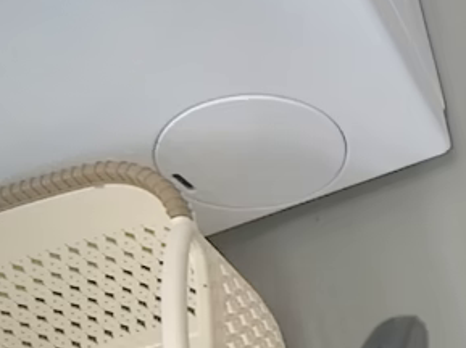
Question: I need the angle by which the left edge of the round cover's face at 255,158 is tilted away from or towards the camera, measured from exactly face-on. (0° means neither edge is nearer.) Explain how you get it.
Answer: Normal (right, down, forward): [0.06, 0.79, -0.61]
Result: towards by 6 degrees

